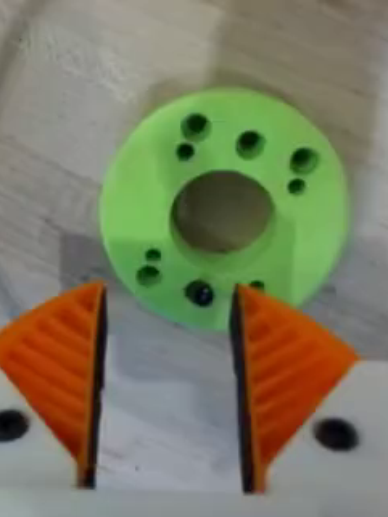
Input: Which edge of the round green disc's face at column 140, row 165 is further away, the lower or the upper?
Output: Lower
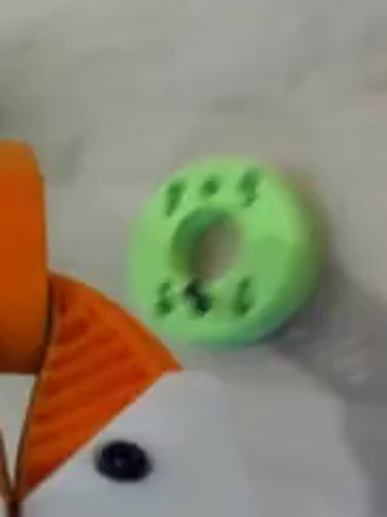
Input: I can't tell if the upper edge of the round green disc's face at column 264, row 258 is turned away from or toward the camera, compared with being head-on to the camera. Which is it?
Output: Away
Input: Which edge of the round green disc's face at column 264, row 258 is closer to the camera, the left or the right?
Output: Right
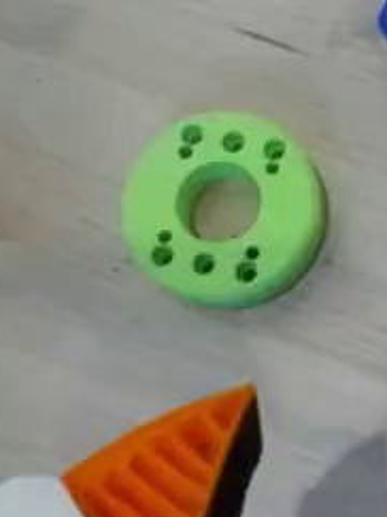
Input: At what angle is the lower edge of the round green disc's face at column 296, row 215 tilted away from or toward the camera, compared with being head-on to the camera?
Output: 19 degrees toward
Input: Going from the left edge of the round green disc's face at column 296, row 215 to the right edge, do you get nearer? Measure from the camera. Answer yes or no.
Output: Yes
